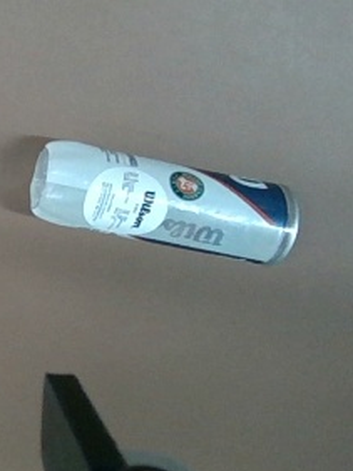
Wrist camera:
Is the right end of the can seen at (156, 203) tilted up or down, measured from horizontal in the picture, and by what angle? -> 13 degrees down
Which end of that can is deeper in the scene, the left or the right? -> the right end
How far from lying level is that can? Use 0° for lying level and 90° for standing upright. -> 1 degree
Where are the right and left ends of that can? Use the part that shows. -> (296, 236) and (33, 175)
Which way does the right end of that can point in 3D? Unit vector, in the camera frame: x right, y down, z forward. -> (0.90, 0.21, 0.38)
